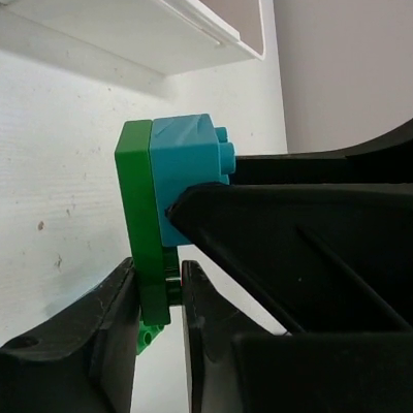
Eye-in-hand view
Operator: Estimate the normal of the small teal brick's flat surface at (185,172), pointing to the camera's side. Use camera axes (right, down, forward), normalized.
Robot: (0.06, 0.41, -0.91)
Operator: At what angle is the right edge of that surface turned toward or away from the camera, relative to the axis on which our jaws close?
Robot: 0 degrees
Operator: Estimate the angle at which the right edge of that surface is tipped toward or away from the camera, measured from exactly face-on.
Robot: Away from the camera by 1 degree
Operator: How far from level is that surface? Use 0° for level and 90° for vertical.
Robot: 64 degrees
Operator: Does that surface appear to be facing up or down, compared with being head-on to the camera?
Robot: Down
